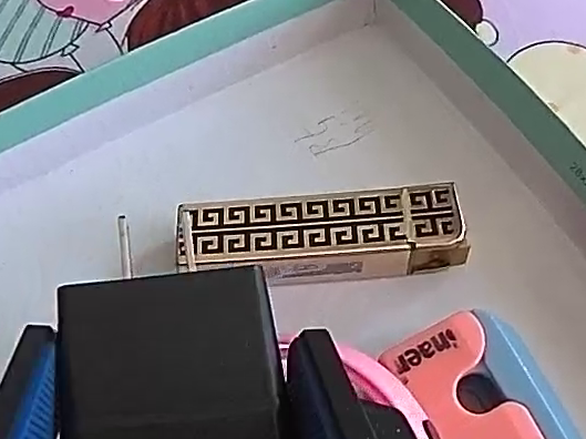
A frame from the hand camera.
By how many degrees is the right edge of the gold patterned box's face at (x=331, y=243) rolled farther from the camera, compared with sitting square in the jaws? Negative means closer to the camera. -12
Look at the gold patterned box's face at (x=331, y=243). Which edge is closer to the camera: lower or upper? Lower
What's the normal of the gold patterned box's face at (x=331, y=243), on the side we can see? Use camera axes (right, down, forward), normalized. (-0.05, -0.48, -0.87)
